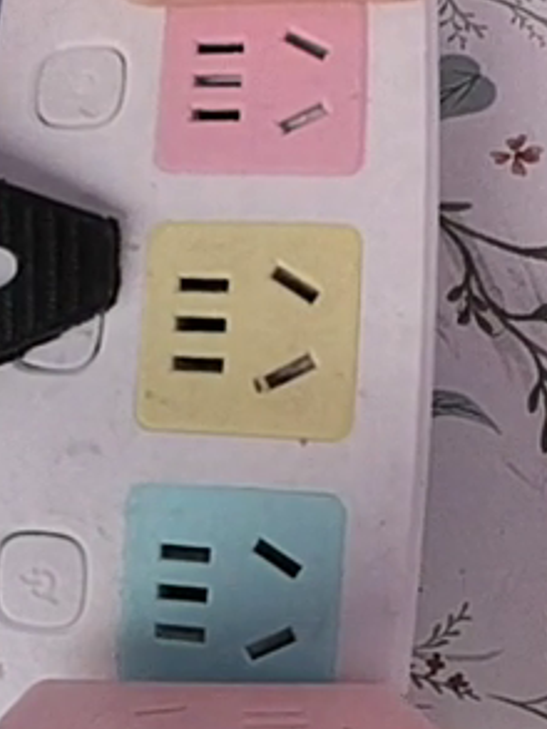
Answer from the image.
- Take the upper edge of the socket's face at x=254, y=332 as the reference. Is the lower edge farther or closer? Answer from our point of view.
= Closer.
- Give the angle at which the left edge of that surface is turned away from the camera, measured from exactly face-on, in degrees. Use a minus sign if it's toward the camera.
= 7
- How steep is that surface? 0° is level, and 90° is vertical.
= 17 deg.
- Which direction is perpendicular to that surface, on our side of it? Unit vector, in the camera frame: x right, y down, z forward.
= x=-0.09, y=-0.11, z=-0.99
